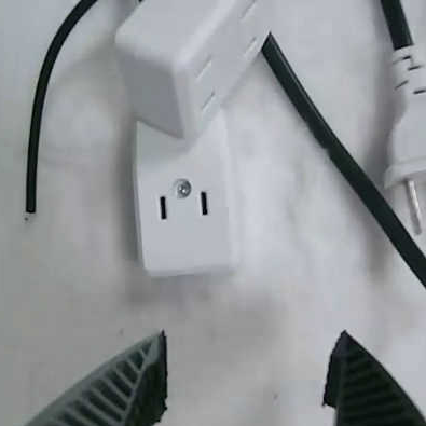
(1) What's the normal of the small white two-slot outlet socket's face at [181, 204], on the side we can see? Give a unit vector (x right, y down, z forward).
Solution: x=-0.17, y=-0.07, z=-0.98
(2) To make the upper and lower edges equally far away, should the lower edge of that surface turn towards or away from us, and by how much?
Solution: Turn it 5° away from us.
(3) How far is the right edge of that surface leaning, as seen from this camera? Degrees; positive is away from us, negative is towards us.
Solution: -13
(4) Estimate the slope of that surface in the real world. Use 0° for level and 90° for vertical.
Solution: 5°.
